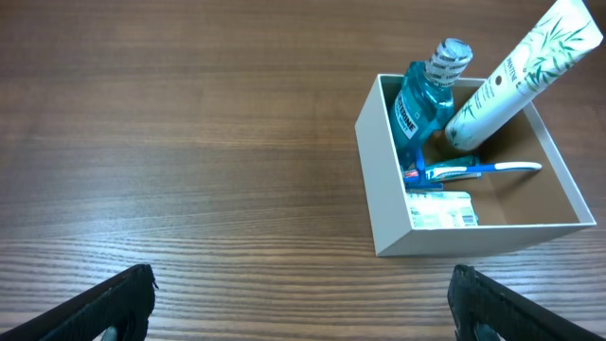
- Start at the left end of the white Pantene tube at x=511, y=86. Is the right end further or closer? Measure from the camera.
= closer
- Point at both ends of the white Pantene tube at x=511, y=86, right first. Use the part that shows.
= x=592, y=7 and x=452, y=145
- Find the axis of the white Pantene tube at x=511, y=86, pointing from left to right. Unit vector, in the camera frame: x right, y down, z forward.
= (0.19, -0.52, -0.84)
